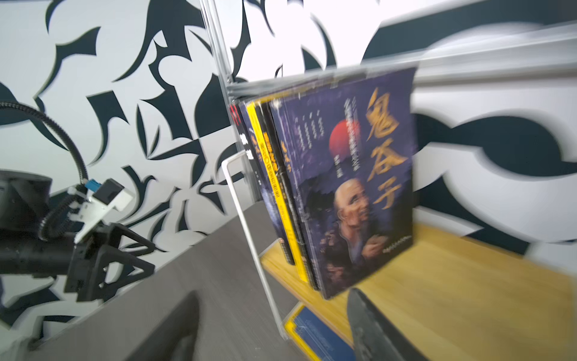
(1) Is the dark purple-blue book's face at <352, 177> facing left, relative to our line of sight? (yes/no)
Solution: no
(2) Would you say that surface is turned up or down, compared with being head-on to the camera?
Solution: down
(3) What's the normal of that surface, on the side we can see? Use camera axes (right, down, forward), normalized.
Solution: (0.42, 0.19, -0.89)
